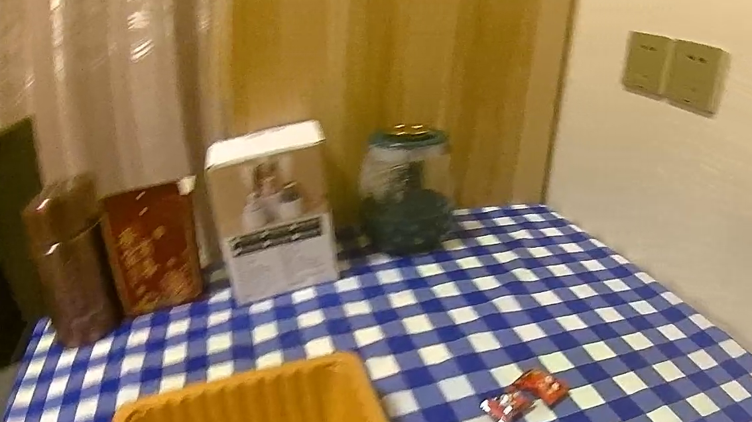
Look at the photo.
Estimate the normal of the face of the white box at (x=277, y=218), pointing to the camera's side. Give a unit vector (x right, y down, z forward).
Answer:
[0.24, 0.34, -0.91]
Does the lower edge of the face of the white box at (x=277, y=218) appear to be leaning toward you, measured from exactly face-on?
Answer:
No.
